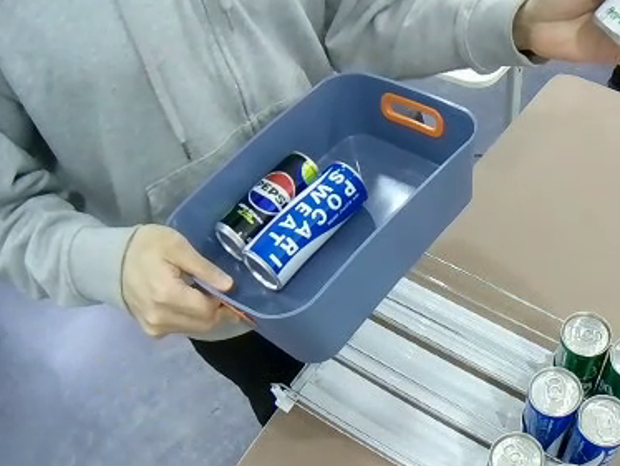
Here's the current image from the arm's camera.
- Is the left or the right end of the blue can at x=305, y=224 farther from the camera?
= Right
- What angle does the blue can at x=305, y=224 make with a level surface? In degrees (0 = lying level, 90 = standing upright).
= 2°
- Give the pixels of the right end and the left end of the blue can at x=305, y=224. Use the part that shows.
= x=358, y=174 and x=254, y=276
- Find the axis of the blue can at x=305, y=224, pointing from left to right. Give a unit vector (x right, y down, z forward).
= x=0.67, y=-0.67, z=0.32
